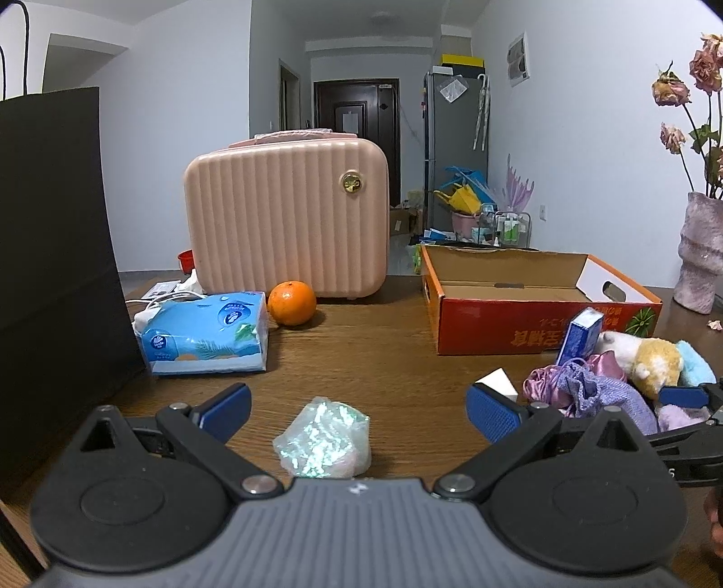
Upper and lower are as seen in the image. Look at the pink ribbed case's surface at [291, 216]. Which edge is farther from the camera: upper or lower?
lower
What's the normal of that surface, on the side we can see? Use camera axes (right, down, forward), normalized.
(-0.04, 0.38, -0.92)
